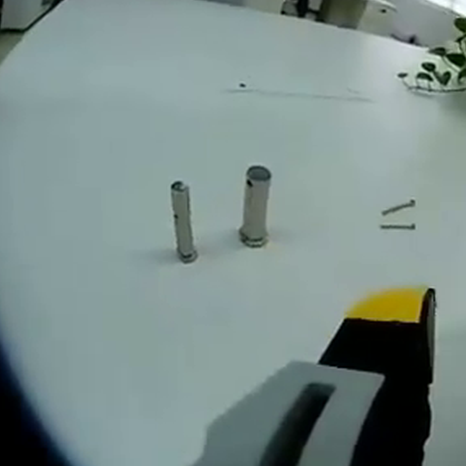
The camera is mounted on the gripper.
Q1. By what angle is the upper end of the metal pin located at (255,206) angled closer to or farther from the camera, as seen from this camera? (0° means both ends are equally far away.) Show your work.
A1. Ends: upper (259,166); lower (253,246)
Axis, lower to upper (right, down, forward): (0.03, -0.71, -0.70)
Result: closer by 41°

